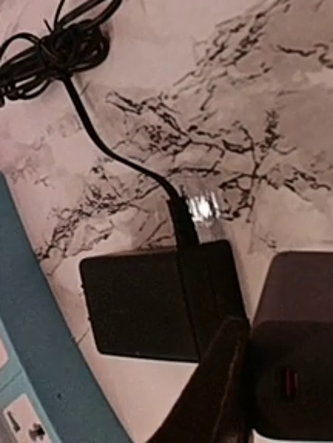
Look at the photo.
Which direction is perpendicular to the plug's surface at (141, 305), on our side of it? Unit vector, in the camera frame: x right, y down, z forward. x=-0.70, y=0.12, z=-0.71
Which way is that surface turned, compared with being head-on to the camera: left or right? Left
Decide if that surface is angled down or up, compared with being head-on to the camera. Down
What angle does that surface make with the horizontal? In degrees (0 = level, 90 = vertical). 1 degree
